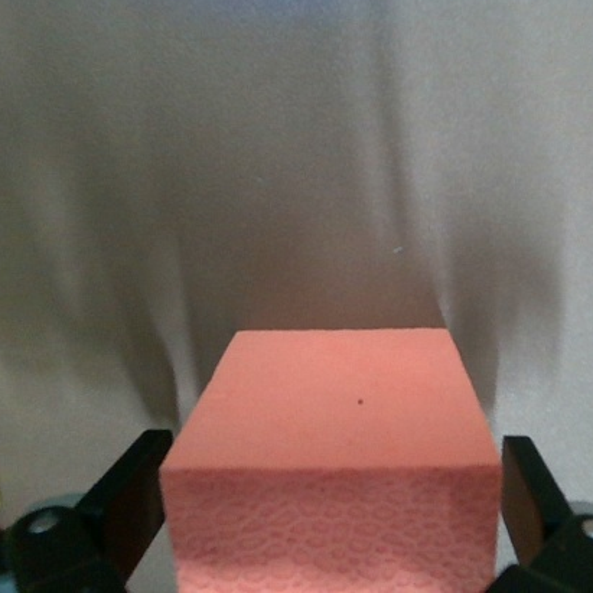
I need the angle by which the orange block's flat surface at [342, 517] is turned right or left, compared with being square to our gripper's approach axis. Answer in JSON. {"direction": "right", "degrees": 1}
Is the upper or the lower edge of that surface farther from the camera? Lower
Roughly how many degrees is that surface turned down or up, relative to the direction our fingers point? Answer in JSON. {"direction": "down", "degrees": 9}
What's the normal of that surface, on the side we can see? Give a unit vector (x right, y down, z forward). (-0.11, 0.32, -0.94)
